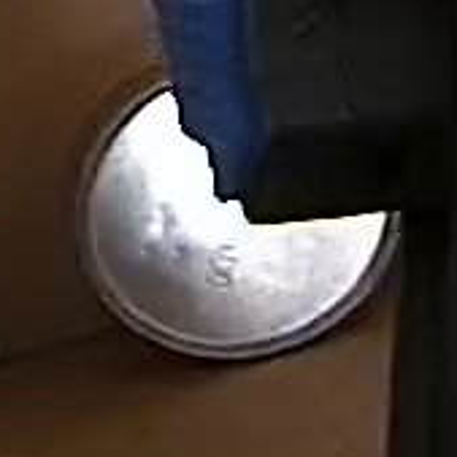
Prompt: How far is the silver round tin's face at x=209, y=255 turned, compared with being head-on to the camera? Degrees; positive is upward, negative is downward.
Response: -8

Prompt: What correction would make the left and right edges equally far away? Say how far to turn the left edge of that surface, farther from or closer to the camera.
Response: Turn it farther from the camera by 1 degree.

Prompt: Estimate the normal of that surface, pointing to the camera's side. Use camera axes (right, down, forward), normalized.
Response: x=0.02, y=0.12, z=-0.99

